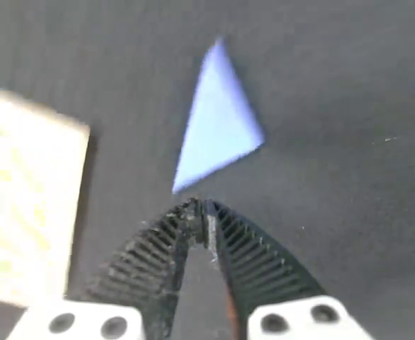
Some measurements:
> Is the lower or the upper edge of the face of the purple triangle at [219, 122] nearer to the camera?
Upper
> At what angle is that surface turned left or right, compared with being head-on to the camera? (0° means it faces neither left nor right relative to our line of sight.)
2 degrees left
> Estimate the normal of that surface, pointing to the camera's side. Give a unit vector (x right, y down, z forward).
(-0.07, 0.47, -0.88)
